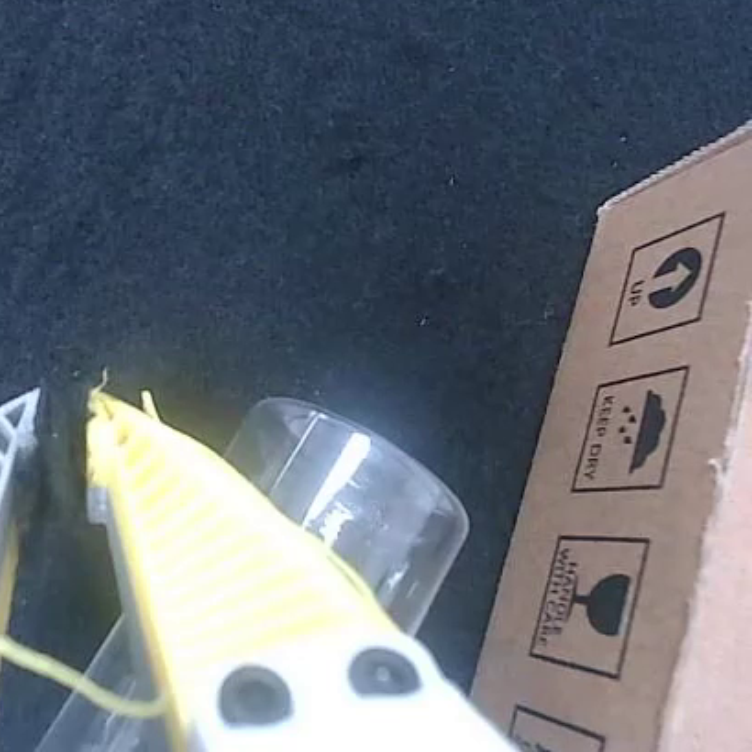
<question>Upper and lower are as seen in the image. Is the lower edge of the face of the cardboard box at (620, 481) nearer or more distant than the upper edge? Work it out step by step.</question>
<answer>Normal (right, down, forward): (-0.88, -0.39, -0.28)
Result: nearer</answer>
